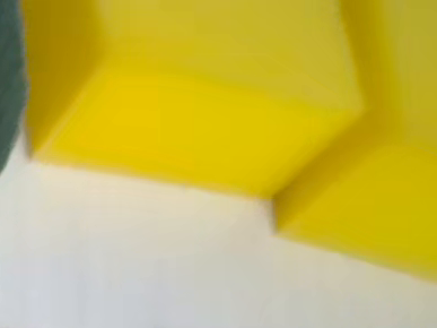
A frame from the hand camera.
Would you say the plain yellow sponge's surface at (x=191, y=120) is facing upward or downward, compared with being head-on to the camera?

Downward

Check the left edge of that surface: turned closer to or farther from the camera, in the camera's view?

Closer to the camera

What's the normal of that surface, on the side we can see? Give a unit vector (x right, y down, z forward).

(0.26, 0.72, -0.65)

